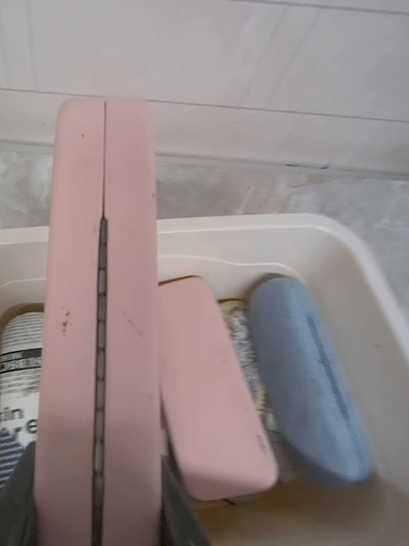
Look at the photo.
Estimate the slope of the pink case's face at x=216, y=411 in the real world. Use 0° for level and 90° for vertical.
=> 1°.
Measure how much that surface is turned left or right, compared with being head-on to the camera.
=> Right by 23°.
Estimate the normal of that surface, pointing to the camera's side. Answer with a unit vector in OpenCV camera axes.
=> [0.35, -0.45, -0.82]
